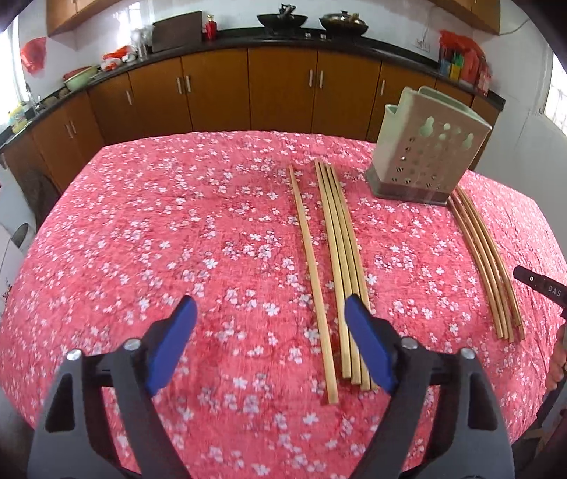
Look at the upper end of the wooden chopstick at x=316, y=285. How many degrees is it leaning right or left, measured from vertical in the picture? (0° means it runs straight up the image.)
10 degrees left
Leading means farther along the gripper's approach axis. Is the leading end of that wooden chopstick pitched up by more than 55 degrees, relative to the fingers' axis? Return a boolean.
false
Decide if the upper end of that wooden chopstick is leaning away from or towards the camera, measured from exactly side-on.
away
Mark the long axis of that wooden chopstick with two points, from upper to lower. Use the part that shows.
x=290, y=166 and x=333, y=404
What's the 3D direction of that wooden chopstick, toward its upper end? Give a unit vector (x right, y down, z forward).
[-0.10, -0.79, 0.60]
